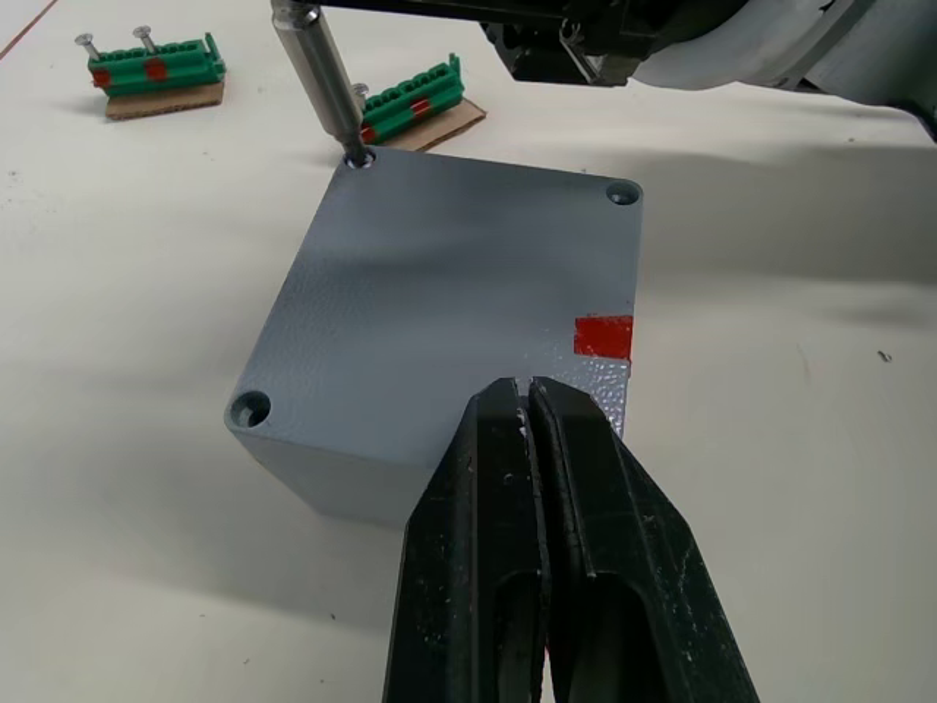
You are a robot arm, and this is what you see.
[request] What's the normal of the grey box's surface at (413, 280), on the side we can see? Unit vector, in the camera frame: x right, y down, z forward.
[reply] (0.02, -0.51, -0.86)
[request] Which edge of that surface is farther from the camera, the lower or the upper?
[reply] upper
